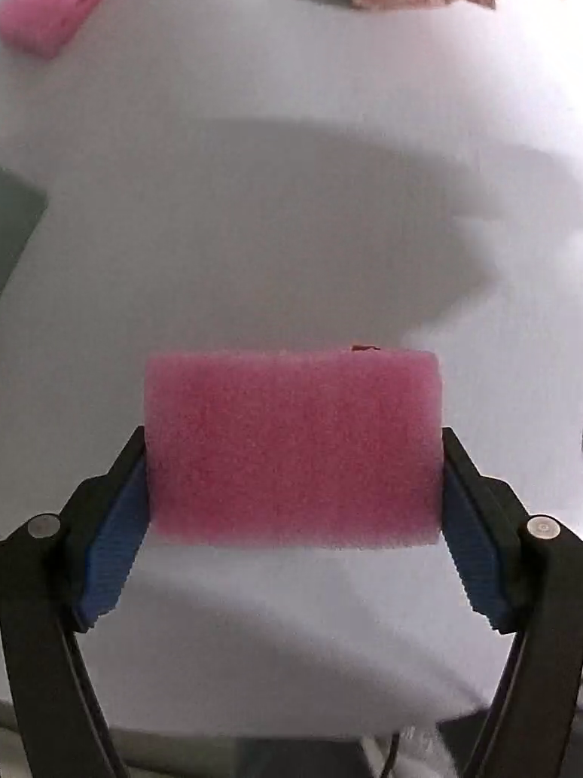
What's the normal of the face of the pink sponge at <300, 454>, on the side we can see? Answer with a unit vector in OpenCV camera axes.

x=0.01, y=-0.03, z=-1.00

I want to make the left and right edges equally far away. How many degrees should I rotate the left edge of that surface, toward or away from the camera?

Turn it away from the camera by 1 deg.

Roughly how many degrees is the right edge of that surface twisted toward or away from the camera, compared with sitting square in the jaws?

0 deg.

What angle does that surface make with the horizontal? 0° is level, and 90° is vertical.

11 deg.

